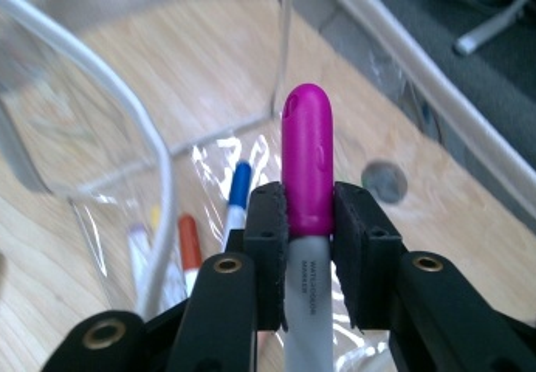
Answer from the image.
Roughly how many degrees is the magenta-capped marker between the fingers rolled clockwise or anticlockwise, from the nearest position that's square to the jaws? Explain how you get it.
Ends: upper (306,84); lower (312,235)
Axis, lower to upper (right, down, forward): x=-0.01, y=-0.97, z=0.23
Fingers: x=0.03, y=-0.31, z=0.95
Result: 1° anticlockwise
